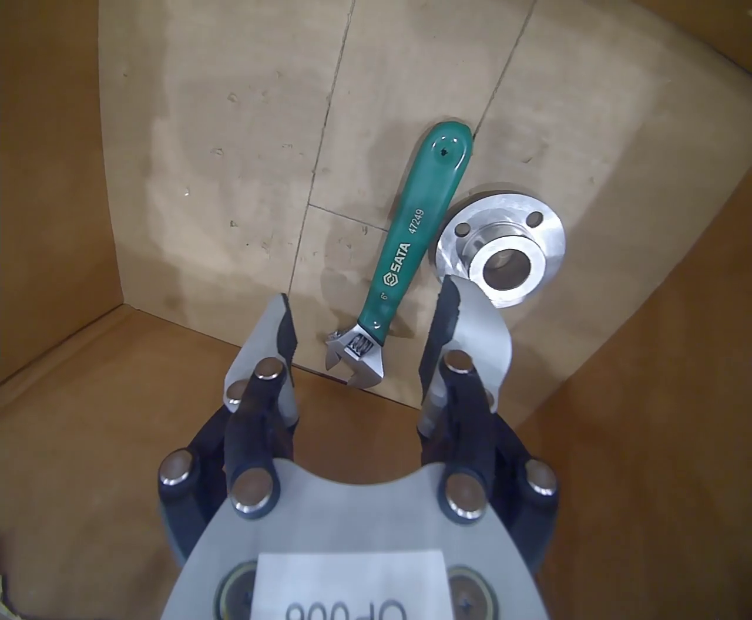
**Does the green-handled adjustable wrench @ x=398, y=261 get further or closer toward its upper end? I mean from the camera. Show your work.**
Ends: upper x=459, y=122; lower x=344, y=383
Axis, lower to upper (right, down, forward): x=0.35, y=-0.79, z=-0.50
Result: closer

